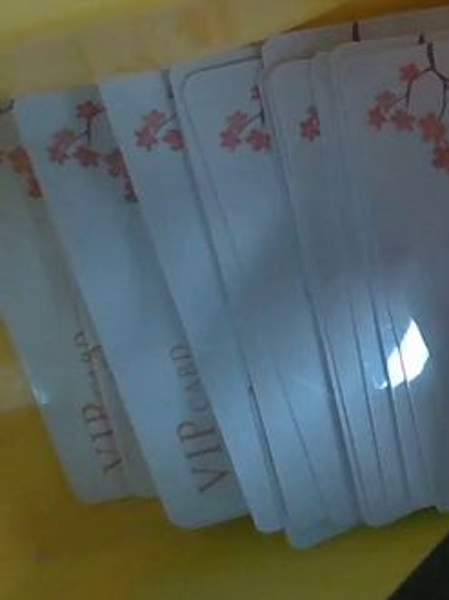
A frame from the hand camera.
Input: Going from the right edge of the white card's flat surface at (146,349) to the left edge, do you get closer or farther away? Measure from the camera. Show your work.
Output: Normal (right, down, forward): [-0.38, 0.41, -0.83]
Result: Farther away.
